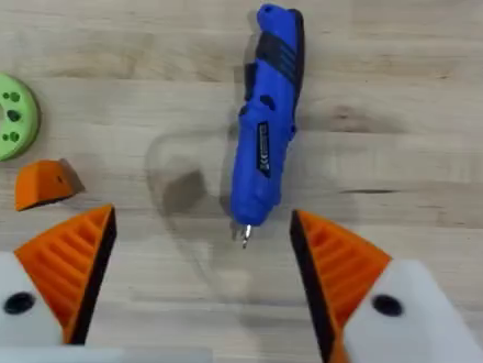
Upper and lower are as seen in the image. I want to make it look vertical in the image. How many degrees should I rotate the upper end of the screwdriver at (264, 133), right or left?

Turn it left by 11°.

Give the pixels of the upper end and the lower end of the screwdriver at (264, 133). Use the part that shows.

(288, 6) and (242, 247)

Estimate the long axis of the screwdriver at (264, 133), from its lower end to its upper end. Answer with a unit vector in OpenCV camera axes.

x=0.18, y=-0.98, z=0.02

